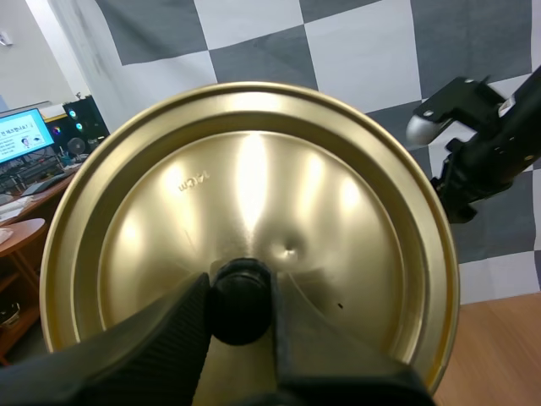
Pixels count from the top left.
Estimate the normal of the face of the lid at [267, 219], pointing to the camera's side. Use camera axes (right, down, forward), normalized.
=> [0.00, -0.07, -1.00]
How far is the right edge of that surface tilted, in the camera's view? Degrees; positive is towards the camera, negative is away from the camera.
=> 1
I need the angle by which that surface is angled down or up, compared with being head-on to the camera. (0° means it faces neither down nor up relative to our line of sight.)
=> 1° up
